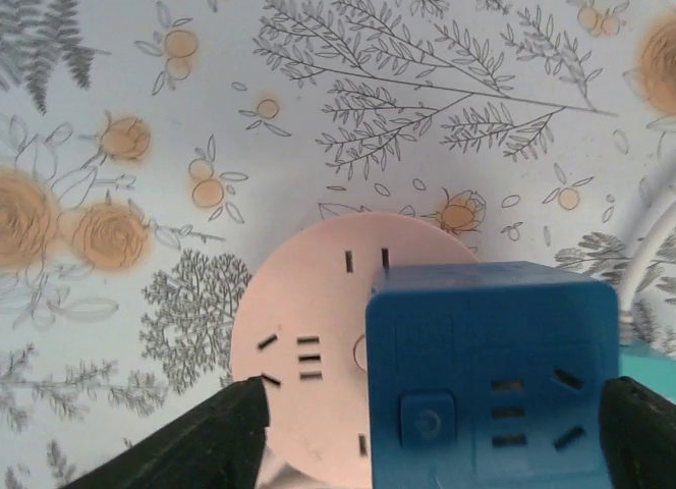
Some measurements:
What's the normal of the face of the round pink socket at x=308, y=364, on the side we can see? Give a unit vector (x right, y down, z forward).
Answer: [-0.12, 0.00, -0.99]
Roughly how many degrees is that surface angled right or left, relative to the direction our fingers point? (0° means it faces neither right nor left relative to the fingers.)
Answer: 6 degrees right
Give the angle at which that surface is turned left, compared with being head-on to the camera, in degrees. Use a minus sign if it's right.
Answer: 10
